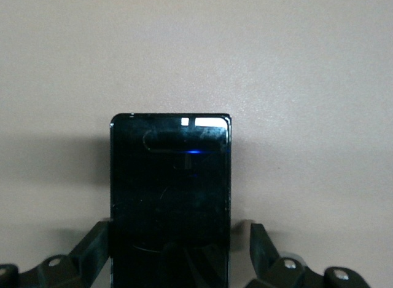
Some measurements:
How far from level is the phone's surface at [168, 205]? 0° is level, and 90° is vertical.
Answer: 1°.
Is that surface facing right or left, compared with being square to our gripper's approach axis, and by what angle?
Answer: 1° left.
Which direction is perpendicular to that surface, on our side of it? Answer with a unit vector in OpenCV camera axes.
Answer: (-0.02, 0.04, -1.00)
